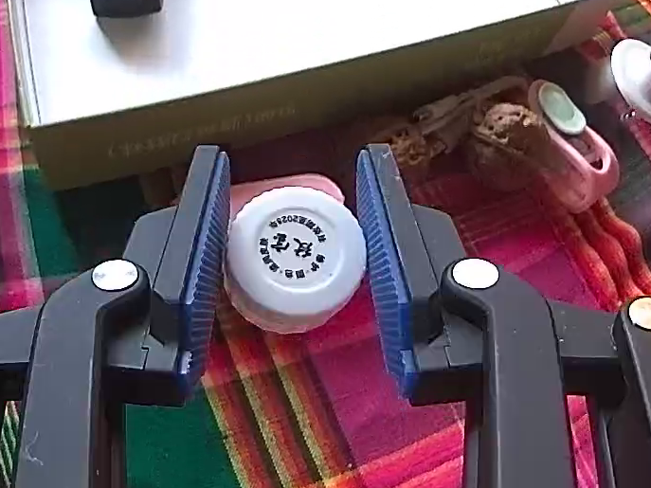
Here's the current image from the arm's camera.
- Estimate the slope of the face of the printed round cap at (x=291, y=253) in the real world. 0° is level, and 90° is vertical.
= 8 deg
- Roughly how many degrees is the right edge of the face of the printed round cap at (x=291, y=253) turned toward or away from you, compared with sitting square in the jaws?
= away by 5 deg
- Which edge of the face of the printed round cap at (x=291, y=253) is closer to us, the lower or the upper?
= lower
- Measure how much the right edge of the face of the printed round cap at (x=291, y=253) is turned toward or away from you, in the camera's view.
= away by 6 deg
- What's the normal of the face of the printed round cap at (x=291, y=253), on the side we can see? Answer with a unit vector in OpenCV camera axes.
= [0.15, -0.25, -0.96]
